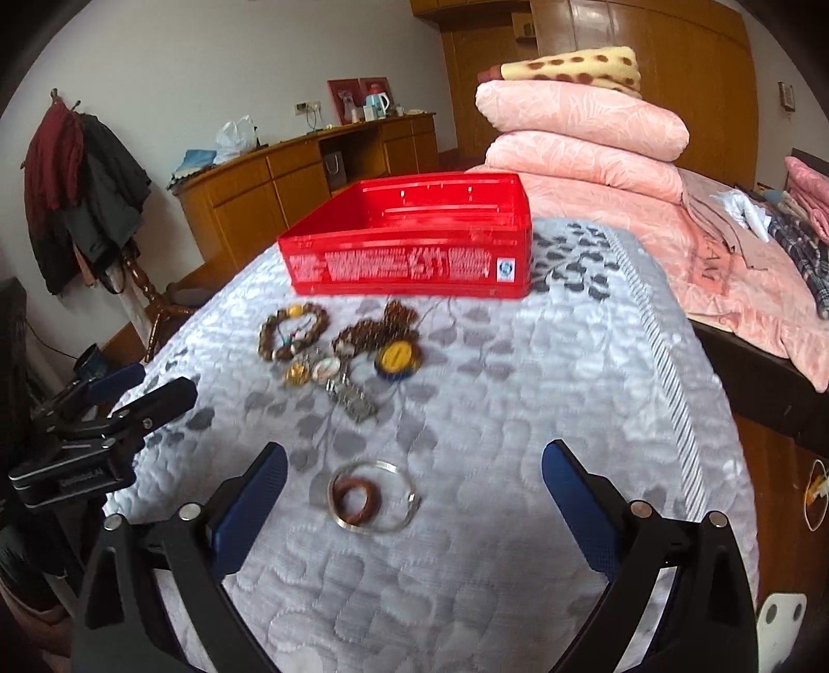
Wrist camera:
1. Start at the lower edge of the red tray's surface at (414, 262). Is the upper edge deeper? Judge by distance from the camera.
No
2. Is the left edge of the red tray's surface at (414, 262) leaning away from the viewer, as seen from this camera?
Yes
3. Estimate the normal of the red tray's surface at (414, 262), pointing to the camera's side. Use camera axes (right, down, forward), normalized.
x=-0.24, y=0.64, z=-0.73
